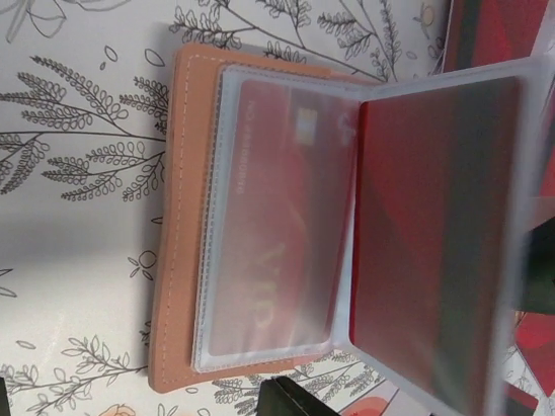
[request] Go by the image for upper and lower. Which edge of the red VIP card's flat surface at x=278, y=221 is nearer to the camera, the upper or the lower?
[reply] the upper edge
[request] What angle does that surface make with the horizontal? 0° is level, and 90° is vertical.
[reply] 0 deg
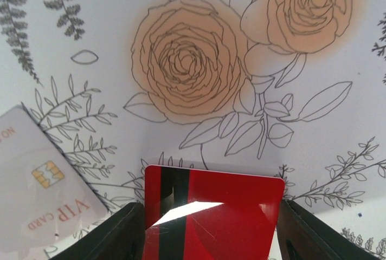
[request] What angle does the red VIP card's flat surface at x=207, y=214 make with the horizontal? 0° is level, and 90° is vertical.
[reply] 2 deg
